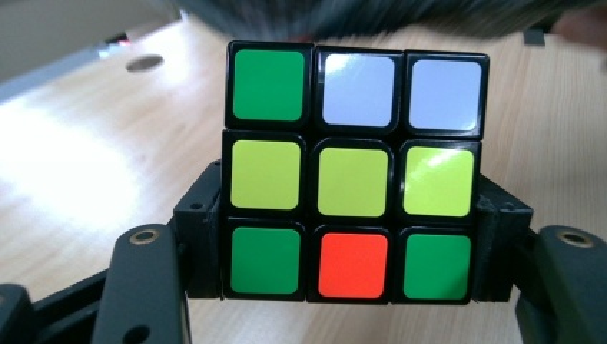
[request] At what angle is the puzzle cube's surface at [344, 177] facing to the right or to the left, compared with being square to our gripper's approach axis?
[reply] 2° left.
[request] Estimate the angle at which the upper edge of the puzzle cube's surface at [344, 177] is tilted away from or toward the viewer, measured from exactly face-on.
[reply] 7° toward.
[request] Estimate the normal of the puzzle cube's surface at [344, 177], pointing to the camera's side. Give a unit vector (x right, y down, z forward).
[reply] (-0.04, 0.11, -0.99)
